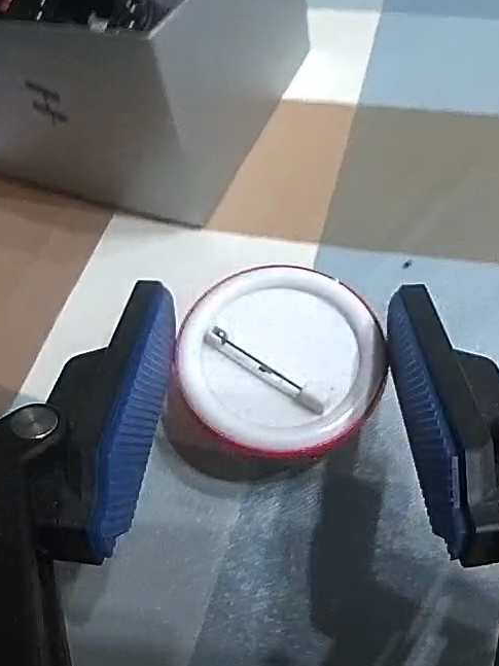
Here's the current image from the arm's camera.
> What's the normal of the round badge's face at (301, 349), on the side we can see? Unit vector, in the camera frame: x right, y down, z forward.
x=-0.08, y=-0.39, z=-0.92
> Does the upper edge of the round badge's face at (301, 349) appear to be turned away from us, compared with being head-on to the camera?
yes
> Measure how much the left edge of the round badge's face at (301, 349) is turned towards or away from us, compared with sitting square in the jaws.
away from us by 2 degrees
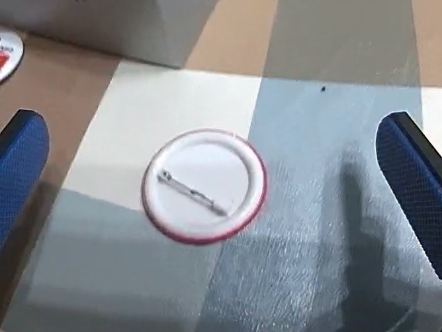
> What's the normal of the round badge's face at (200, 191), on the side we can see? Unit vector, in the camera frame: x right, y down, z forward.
x=-0.12, y=-0.42, z=-0.90
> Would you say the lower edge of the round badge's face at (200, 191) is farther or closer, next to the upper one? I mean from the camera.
closer
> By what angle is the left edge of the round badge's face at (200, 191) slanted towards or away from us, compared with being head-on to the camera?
away from us by 10 degrees
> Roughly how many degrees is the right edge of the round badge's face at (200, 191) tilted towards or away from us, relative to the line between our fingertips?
towards us by 8 degrees
